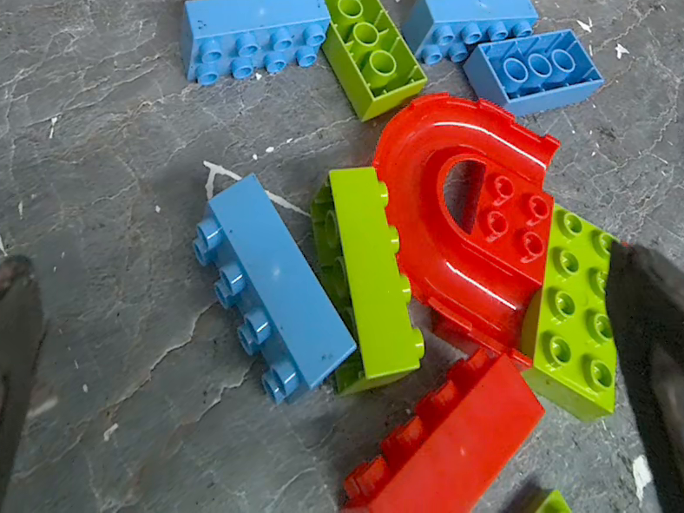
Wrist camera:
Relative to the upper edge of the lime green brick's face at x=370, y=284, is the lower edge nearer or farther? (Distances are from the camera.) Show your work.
Normal (right, down, forward): [0.29, -0.30, -0.91]
Result: Nearer.
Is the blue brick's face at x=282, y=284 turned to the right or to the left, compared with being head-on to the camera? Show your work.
Normal (right, down, forward): [0.27, -0.30, -0.92]
Result: Right.
